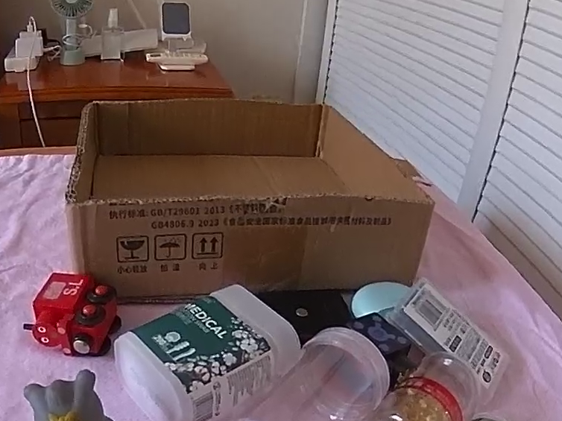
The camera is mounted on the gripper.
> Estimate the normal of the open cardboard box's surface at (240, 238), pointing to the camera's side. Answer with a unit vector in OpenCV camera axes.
[0.26, 0.46, -0.85]
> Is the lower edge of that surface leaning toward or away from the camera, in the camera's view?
Away from the camera
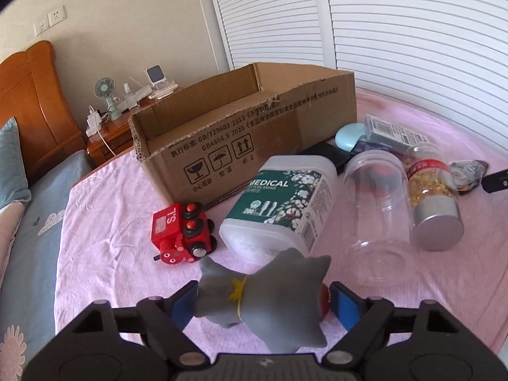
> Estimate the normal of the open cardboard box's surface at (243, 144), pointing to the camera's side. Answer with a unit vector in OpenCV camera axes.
[0.51, 0.44, -0.74]
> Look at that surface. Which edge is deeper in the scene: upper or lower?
The lower edge
